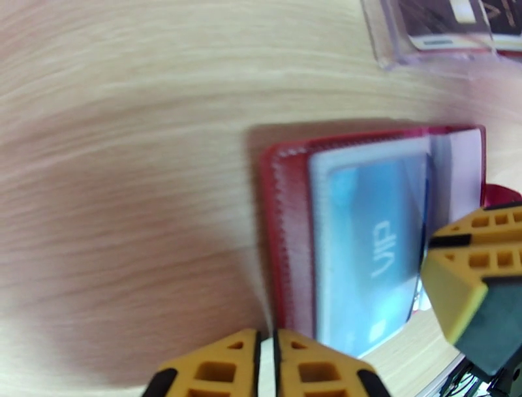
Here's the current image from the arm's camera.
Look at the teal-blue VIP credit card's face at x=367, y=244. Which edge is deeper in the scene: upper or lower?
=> lower
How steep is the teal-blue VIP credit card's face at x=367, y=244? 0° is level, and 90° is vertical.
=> 0 degrees
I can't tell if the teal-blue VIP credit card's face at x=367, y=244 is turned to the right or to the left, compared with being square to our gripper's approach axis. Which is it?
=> right
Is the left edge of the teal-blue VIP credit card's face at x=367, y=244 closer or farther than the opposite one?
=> closer
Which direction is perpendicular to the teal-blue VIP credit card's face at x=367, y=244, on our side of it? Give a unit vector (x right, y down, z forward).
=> (0.38, 0.20, -0.90)
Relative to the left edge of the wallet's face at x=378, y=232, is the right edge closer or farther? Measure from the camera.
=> farther
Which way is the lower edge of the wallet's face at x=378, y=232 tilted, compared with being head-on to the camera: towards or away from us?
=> away
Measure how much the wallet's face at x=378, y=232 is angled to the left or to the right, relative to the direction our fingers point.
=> right by 24 degrees
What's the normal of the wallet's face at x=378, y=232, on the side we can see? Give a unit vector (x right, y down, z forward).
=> (0.40, 0.19, -0.90)
